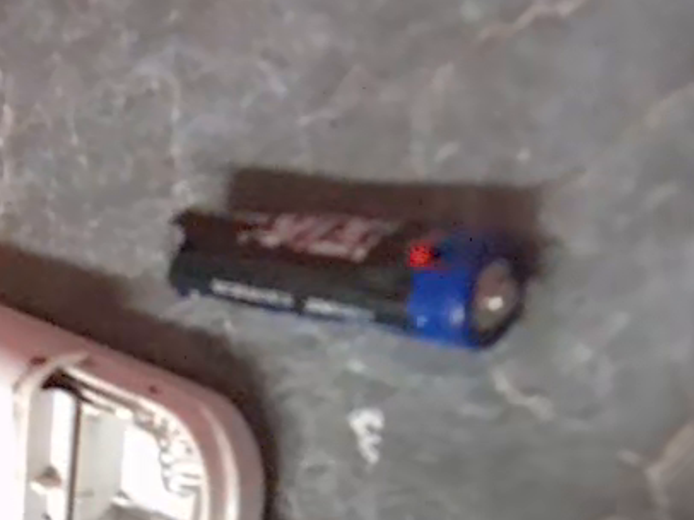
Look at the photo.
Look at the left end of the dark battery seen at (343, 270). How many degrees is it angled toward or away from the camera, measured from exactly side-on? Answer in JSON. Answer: {"direction": "away", "degrees": 41}
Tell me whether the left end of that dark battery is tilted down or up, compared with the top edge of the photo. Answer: up
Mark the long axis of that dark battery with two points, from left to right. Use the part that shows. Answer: (173, 244) and (523, 297)
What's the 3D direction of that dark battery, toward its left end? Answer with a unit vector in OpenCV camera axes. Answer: x=-0.76, y=-0.13, z=0.64
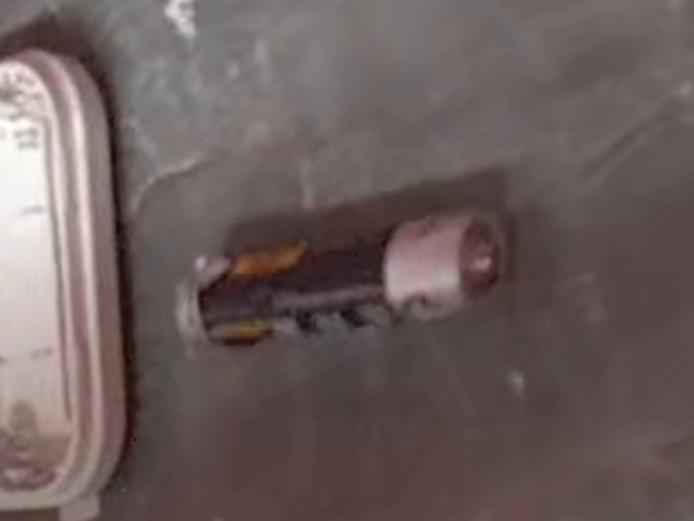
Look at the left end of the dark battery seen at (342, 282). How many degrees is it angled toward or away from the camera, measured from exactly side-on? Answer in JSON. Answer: {"direction": "away", "degrees": 39}
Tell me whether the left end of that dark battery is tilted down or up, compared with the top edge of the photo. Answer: down
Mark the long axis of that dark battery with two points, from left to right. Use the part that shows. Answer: (188, 307) and (504, 255)
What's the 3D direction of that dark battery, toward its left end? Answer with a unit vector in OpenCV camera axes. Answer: x=-0.78, y=0.08, z=0.62
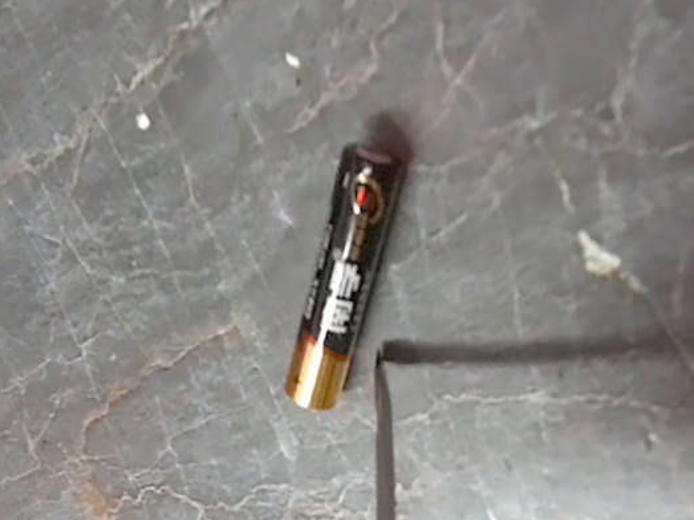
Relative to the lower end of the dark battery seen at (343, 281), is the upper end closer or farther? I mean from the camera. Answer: closer
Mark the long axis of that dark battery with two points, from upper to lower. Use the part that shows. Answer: (377, 148) and (309, 409)
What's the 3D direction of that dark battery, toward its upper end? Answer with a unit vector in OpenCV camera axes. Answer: x=0.26, y=-0.92, z=-0.30
